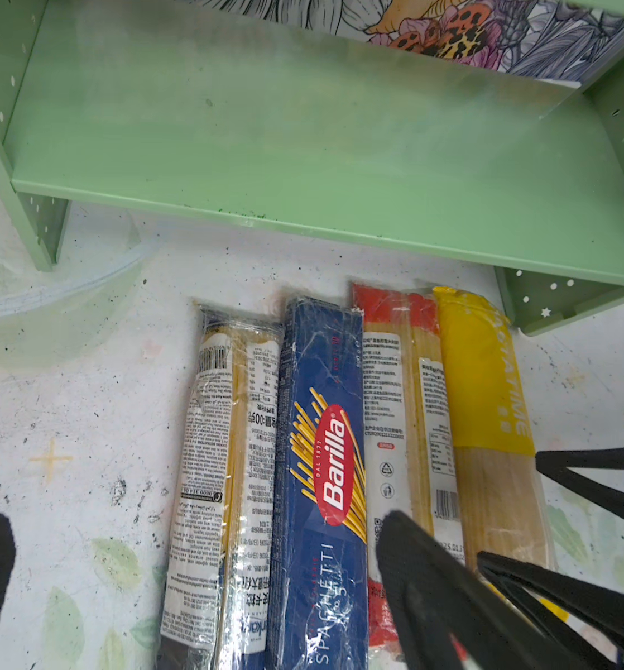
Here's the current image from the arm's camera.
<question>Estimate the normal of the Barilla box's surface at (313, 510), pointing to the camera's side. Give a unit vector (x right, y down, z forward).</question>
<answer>[0.11, -0.35, -0.93]</answer>
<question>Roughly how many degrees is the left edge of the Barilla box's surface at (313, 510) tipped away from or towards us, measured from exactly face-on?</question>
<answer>7° towards us</answer>
